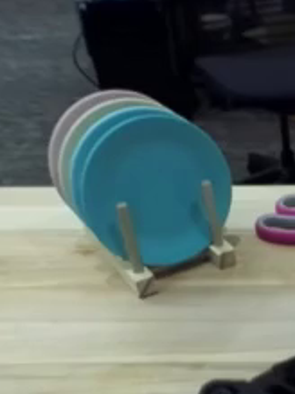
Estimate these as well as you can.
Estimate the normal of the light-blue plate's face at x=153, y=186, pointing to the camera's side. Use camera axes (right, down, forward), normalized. (0.32, 0.16, -0.93)
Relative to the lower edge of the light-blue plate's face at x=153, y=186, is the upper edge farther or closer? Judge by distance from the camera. closer
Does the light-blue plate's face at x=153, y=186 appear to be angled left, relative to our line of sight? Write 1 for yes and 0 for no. 0
